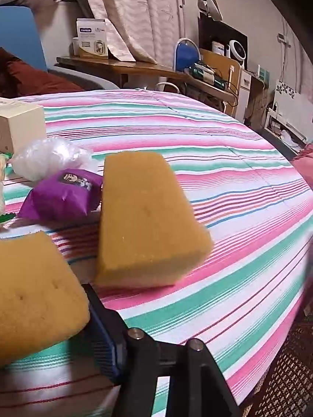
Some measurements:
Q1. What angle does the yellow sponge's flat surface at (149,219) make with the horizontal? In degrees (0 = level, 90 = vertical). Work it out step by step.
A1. Normal (right, down, forward): [0.15, -0.64, -0.76]
Up: [0.29, -0.75, -0.59]
Result: 14 deg

